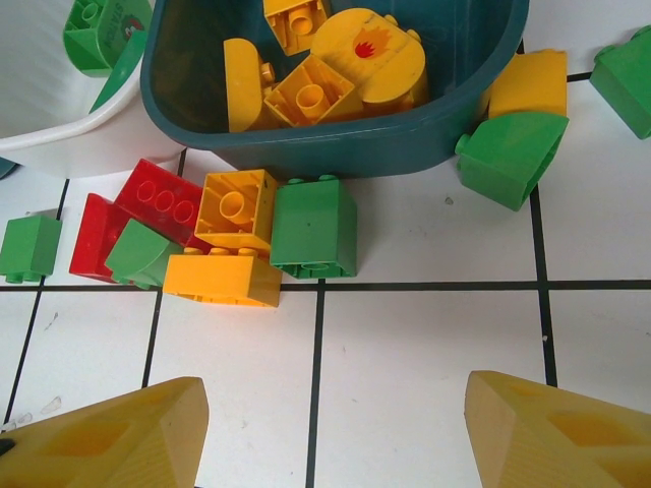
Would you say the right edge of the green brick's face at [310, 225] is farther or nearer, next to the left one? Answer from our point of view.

Nearer

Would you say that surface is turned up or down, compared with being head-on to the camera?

Up

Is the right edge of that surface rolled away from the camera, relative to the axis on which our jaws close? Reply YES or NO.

NO

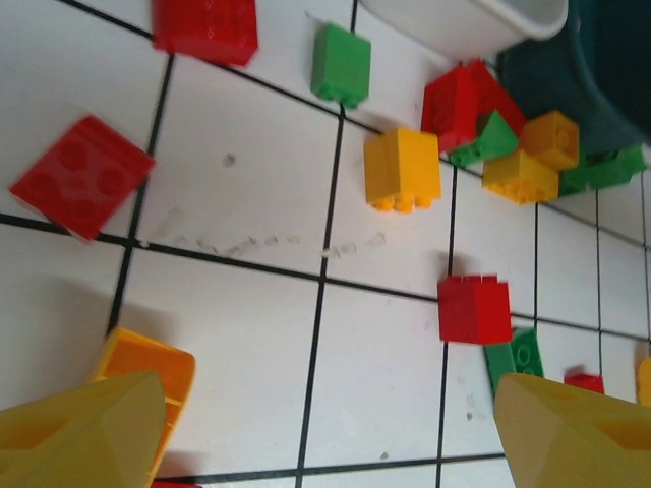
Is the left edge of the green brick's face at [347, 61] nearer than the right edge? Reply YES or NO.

YES

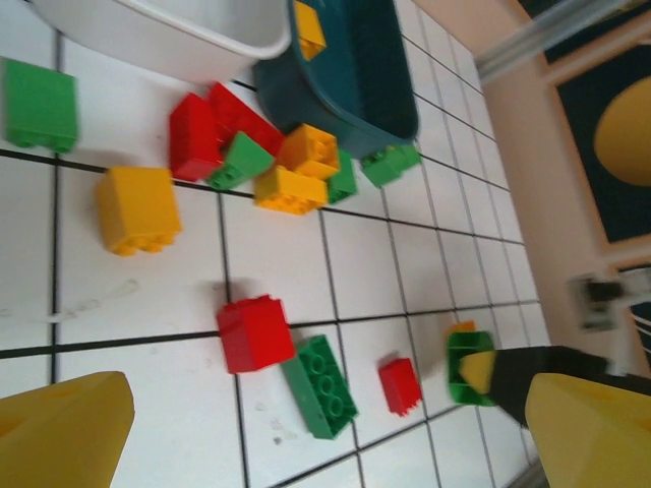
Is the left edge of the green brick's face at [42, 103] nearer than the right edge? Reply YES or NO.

YES

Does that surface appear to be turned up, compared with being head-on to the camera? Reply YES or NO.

YES

